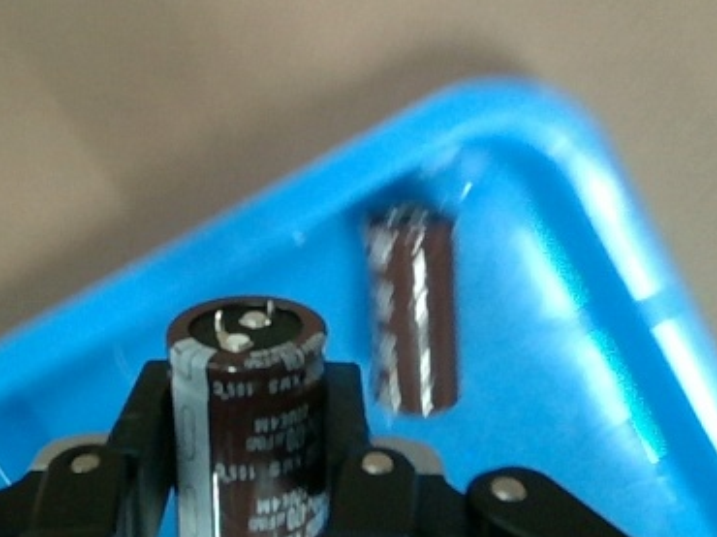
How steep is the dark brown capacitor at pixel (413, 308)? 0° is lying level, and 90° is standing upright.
2°
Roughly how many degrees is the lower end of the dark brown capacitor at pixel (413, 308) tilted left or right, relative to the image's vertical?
right by 4°
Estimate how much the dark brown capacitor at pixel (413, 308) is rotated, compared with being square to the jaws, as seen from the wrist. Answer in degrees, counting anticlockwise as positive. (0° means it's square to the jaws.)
4
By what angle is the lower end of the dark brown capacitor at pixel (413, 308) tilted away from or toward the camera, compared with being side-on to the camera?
away by 25°
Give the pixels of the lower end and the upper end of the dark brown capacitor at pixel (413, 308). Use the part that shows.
(420, 415) and (407, 206)
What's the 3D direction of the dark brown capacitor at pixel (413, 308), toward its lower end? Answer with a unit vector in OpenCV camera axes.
x=0.07, y=0.93, z=0.36
